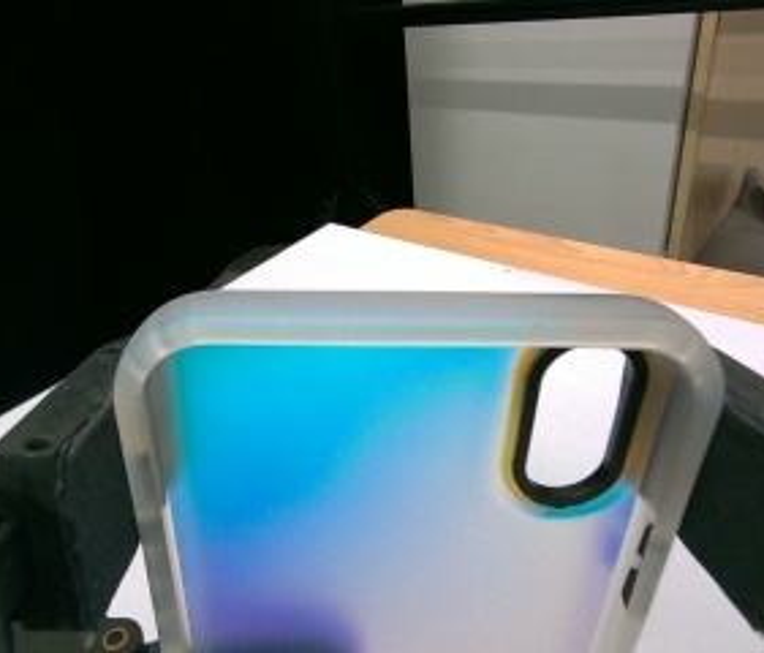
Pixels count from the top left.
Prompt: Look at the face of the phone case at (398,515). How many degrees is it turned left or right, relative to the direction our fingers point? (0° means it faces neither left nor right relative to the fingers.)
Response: 2° right

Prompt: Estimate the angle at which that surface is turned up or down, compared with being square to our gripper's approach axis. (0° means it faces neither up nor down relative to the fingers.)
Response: 4° down

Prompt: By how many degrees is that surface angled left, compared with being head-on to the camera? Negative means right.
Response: -9

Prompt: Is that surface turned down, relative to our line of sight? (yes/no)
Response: yes

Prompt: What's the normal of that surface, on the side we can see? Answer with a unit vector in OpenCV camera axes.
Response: x=0.10, y=0.38, z=-0.92

